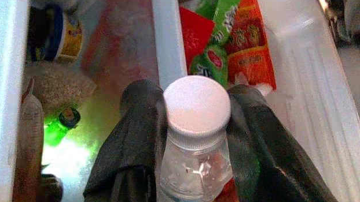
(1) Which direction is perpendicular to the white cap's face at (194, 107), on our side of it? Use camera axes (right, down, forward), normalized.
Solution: (-0.02, -0.44, -0.90)
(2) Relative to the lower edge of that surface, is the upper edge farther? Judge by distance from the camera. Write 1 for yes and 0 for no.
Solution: 1
